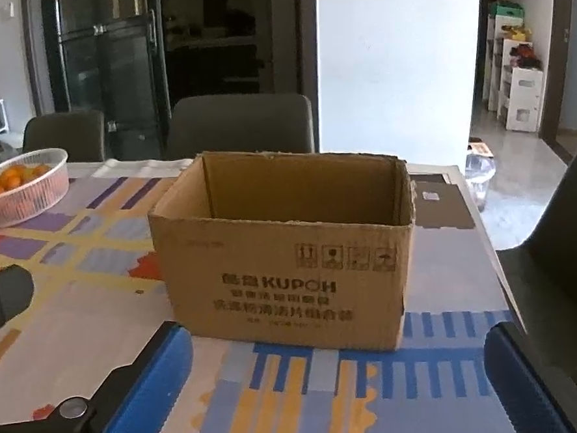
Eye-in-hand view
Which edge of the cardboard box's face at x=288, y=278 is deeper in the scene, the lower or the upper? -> The lower edge
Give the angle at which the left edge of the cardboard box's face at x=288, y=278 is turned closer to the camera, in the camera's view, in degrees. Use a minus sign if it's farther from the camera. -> -14
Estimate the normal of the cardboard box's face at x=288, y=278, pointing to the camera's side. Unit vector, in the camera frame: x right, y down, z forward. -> [-0.19, 0.52, -0.83]
